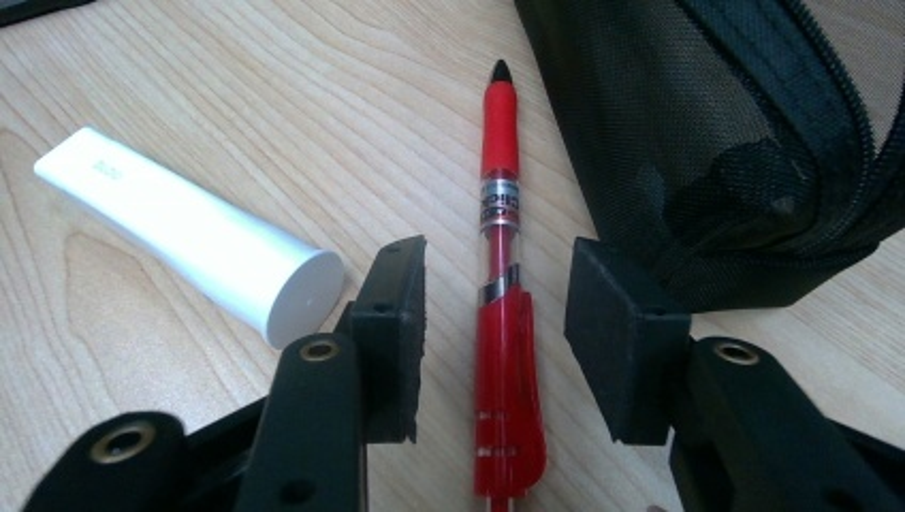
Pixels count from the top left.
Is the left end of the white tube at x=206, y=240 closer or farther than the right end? farther
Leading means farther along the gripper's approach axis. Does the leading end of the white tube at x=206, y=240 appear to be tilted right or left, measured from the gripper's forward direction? left
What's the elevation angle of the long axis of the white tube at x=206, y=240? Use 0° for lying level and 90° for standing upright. 3°
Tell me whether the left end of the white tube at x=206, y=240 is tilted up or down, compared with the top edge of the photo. up
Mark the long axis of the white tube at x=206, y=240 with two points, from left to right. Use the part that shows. x=56, y=141 and x=324, y=318
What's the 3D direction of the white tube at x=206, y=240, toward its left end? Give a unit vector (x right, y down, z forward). (-0.84, -0.45, 0.31)
